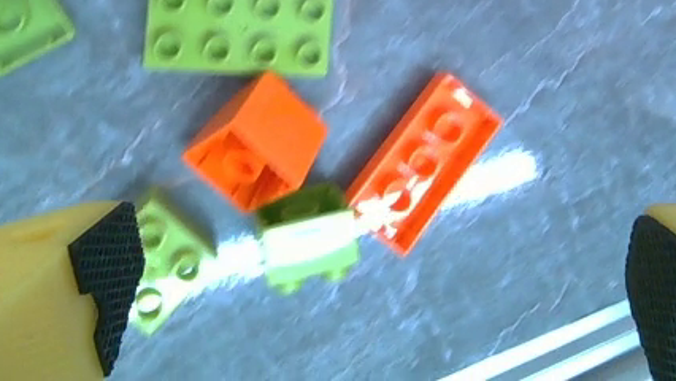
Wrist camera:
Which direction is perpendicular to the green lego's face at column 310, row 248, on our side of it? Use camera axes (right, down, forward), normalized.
[0.26, 0.32, -0.91]
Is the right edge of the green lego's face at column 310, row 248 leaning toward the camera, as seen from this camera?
no
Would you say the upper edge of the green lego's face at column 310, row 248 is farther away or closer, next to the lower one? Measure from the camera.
closer
